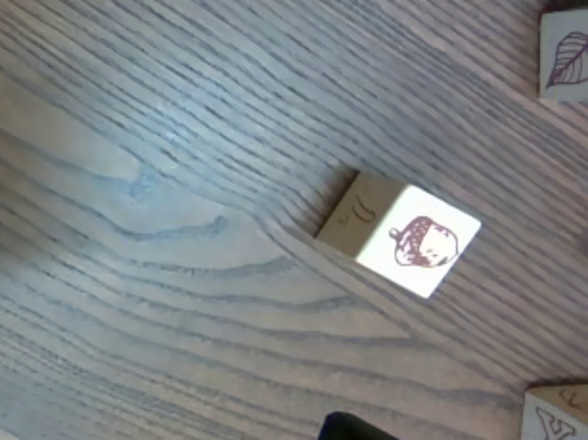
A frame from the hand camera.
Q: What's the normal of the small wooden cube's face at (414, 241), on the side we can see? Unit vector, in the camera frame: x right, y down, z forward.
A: [0.41, 0.23, -0.88]
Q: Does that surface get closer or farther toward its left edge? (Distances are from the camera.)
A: closer
